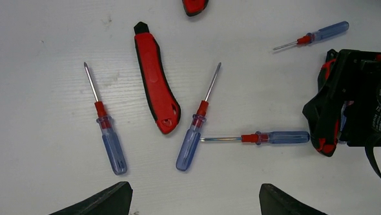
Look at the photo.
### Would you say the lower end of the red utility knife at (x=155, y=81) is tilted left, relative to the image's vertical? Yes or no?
No.

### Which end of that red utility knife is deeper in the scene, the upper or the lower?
The upper end.

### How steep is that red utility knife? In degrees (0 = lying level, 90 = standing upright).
2°.

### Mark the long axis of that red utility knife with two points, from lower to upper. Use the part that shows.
(x=170, y=132) and (x=138, y=22)

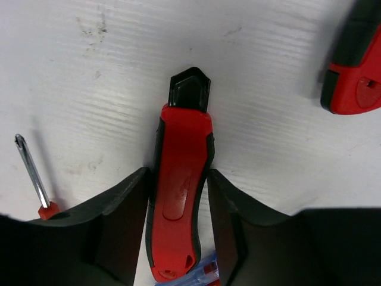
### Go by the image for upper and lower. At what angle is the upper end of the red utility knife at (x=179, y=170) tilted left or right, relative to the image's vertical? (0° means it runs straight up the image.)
6° right.

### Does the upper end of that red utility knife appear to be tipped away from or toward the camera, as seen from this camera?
Toward the camera.

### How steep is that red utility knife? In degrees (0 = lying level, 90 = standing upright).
6°.

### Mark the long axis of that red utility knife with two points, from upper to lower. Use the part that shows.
(x=190, y=67) and (x=168, y=282)

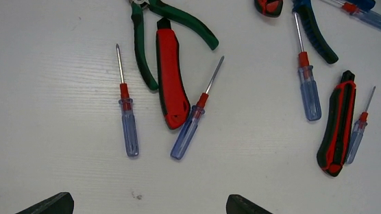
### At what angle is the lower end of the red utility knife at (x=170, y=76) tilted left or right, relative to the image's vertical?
8° right.

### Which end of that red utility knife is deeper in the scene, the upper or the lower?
The upper end.

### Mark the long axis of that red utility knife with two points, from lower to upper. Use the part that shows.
(x=178, y=128) and (x=162, y=18)

